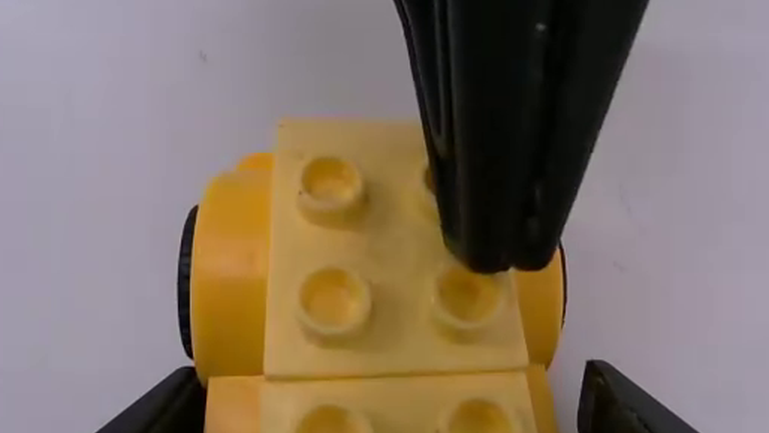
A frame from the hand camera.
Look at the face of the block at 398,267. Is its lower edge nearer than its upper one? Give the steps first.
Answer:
Normal (right, down, forward): [0.03, -0.45, -0.89]
Result: yes
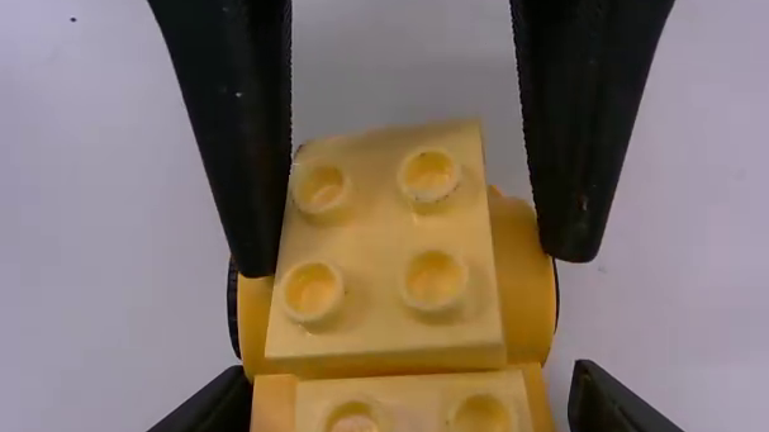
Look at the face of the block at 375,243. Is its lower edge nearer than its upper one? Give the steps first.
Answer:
Normal (right, down, forward): [-0.14, -0.45, -0.88]
Result: yes
